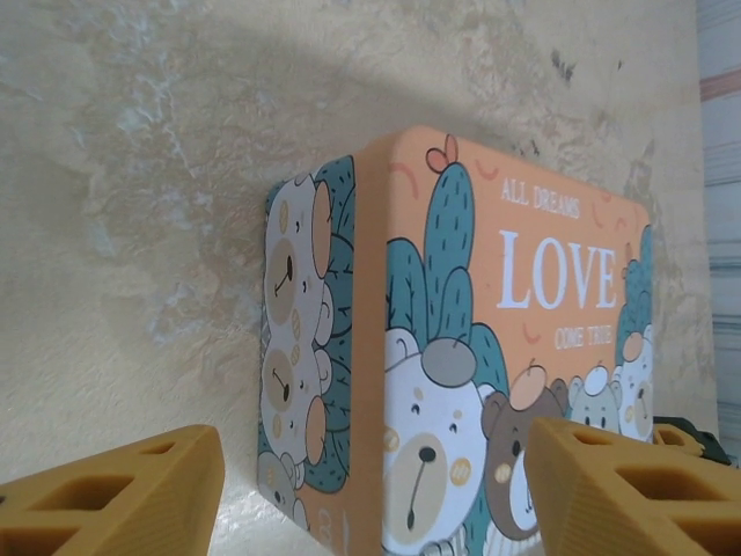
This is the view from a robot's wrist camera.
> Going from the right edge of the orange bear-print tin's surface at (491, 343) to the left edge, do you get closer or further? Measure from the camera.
Closer
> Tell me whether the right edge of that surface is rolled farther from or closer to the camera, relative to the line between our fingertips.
Farther
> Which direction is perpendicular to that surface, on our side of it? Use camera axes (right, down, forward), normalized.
(0.63, -0.01, -0.77)
